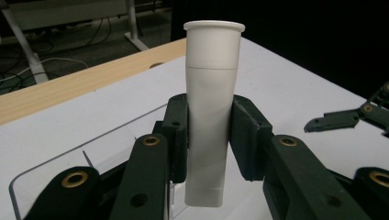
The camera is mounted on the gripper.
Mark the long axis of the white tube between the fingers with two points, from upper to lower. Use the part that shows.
(216, 20) and (202, 207)
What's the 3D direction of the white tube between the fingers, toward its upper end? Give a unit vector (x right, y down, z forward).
[0.06, -0.98, -0.20]
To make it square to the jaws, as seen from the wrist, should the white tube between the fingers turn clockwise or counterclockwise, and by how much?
turn it 3 deg CCW
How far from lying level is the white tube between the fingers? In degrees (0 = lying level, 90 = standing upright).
55 deg
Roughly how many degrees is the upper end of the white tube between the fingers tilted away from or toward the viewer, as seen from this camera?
15 deg toward
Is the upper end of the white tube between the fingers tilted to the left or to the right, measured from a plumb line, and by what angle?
11 deg left
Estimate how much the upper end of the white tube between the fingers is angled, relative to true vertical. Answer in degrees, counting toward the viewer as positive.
-34
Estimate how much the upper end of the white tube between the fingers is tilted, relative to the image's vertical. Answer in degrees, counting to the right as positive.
4
